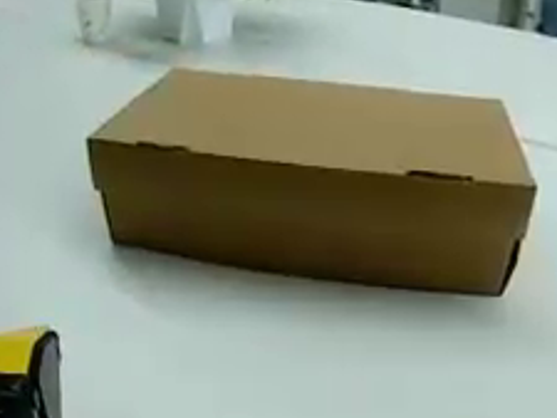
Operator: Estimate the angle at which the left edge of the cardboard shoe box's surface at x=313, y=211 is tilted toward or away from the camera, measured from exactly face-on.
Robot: Away from the camera by 12°
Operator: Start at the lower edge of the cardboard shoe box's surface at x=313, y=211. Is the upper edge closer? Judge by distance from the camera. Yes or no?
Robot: Yes
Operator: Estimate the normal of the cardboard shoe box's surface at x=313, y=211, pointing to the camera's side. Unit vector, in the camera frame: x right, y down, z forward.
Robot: x=-0.24, y=0.55, z=-0.80
